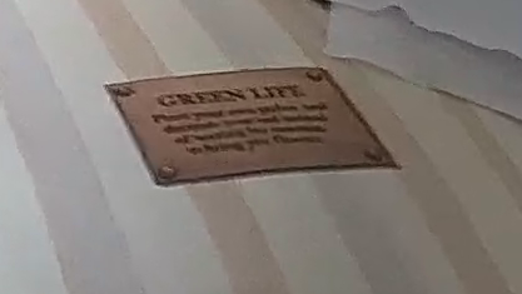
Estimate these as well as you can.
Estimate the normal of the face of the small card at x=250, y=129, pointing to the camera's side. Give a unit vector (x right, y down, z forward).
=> (0.12, -0.76, -0.63)
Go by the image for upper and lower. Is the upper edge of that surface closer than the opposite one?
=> nope
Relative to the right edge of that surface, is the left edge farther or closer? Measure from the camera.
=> closer
